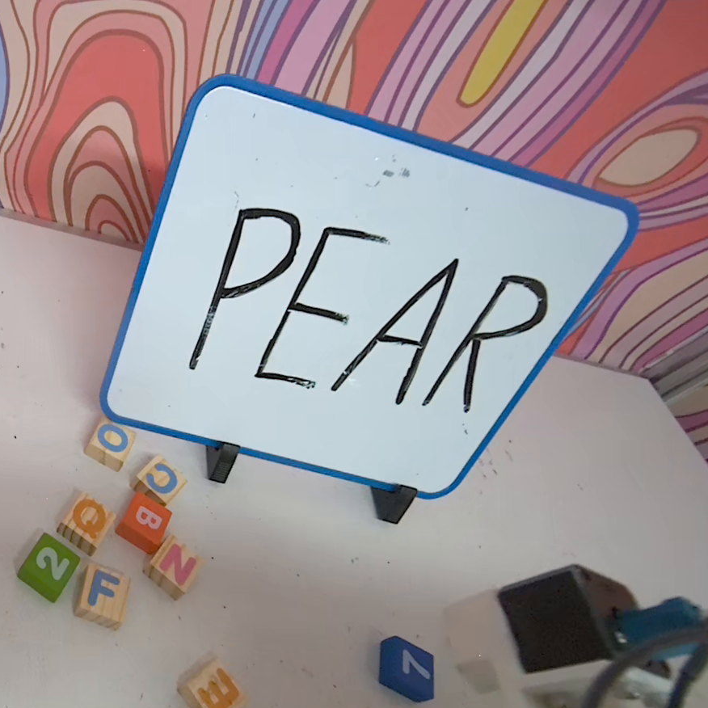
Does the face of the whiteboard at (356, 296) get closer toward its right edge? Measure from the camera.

no

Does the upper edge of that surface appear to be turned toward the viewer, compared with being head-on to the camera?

yes

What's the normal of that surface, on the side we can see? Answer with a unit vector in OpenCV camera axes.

[0.44, 0.35, -0.83]

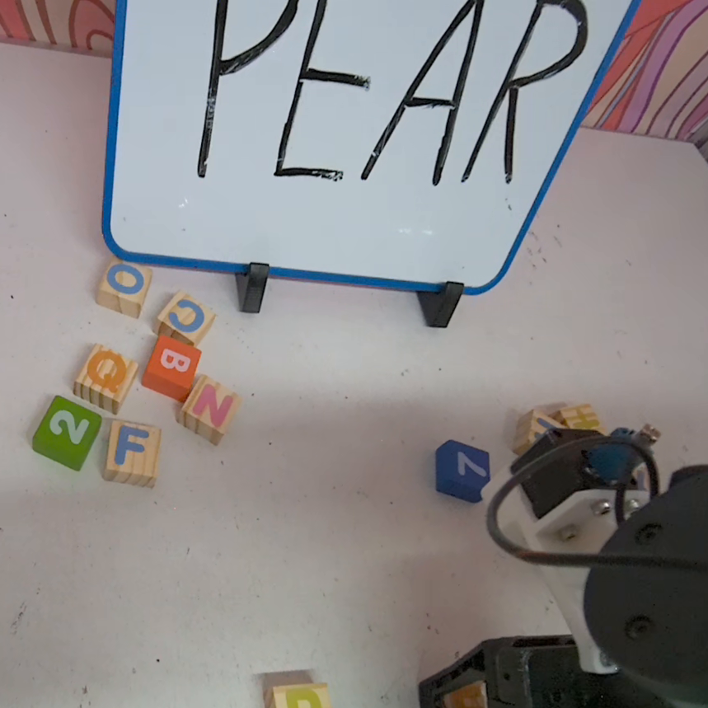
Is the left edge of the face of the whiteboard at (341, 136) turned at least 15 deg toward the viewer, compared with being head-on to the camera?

yes

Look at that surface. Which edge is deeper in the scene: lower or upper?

lower

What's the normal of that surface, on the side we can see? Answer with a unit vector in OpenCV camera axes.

[0.41, 0.46, -0.79]

